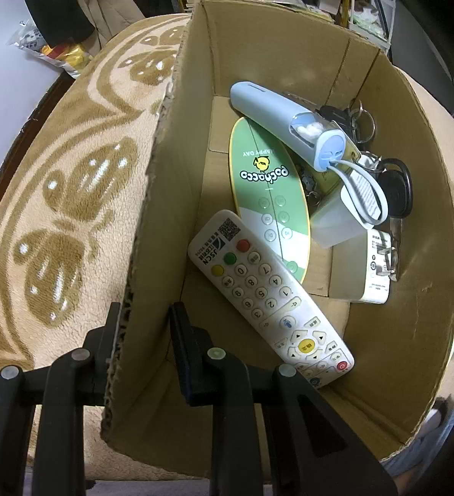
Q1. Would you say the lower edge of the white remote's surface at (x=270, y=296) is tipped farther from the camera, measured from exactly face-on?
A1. Yes

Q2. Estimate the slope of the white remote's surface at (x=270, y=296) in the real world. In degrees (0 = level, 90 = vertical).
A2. 29 degrees

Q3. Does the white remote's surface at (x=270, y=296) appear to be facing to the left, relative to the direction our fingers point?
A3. Yes

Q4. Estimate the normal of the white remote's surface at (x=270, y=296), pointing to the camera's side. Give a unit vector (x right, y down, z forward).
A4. [-0.23, 0.21, -0.95]

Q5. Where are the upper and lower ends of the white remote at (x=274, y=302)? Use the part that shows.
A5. (x=201, y=227) and (x=338, y=381)

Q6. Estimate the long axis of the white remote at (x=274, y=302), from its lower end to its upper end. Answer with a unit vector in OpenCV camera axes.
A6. [-0.72, -0.70, 0.02]

